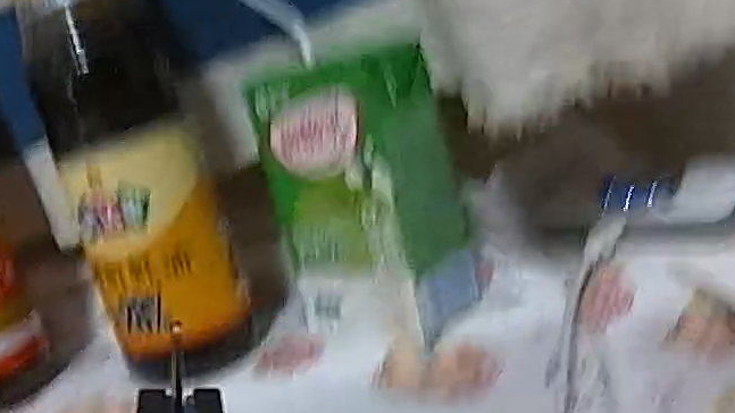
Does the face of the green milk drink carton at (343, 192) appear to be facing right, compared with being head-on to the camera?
No.
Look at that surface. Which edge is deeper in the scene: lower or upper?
The lower edge.
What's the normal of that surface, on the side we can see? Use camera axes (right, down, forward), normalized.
(-0.61, 0.30, -0.73)
